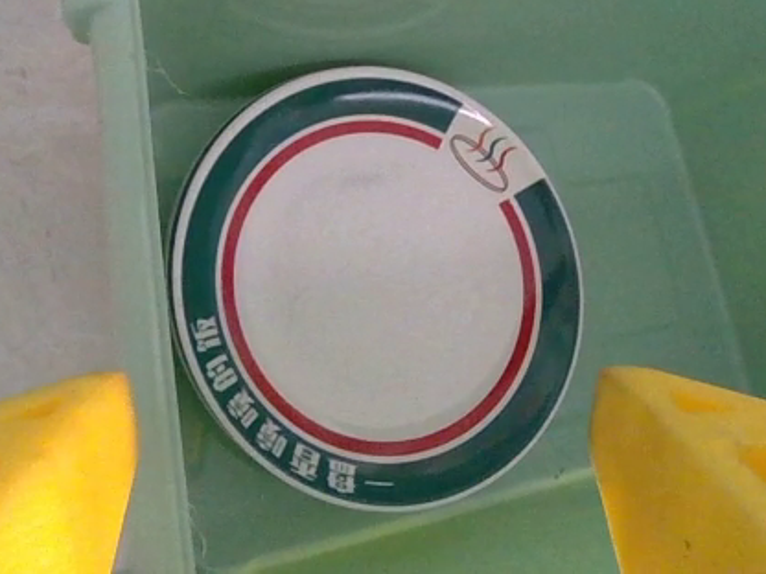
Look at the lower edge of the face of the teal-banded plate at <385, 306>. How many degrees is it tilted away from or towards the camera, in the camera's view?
towards by 6 degrees
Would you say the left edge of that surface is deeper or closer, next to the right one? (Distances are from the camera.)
closer
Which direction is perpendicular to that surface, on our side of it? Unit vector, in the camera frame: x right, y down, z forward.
[0.36, -0.13, -0.92]
